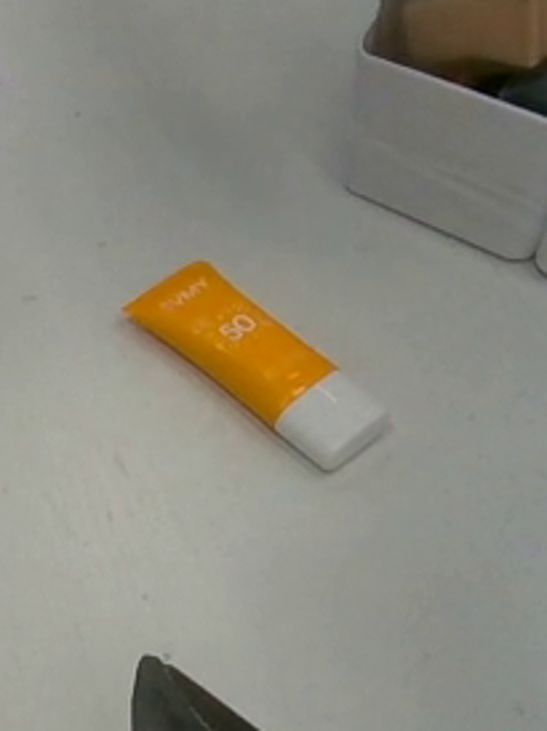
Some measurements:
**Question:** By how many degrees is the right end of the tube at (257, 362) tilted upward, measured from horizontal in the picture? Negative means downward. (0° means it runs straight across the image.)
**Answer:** -39

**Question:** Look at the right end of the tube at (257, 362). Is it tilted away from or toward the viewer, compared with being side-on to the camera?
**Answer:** toward the viewer

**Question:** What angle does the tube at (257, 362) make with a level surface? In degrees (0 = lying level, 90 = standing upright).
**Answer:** 1 degree

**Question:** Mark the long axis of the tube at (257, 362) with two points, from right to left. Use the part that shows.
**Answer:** (367, 451) and (148, 275)

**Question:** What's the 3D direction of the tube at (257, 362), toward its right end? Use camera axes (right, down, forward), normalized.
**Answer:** x=0.68, y=0.56, z=-0.46

